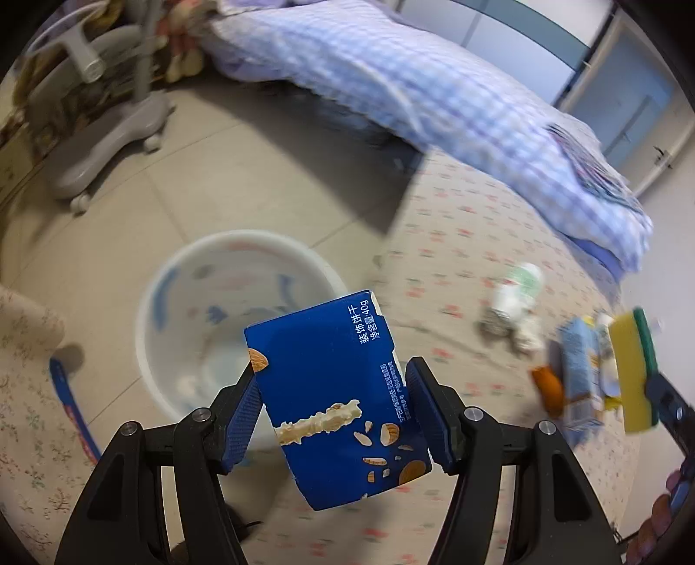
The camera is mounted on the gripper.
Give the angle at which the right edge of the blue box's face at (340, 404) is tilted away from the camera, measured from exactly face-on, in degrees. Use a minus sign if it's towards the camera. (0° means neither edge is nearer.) 3
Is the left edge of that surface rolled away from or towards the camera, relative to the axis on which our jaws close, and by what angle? 2° towards the camera
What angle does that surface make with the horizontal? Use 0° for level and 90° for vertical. 11°
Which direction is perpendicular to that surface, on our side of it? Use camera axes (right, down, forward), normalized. (0.08, -0.36, -0.93)
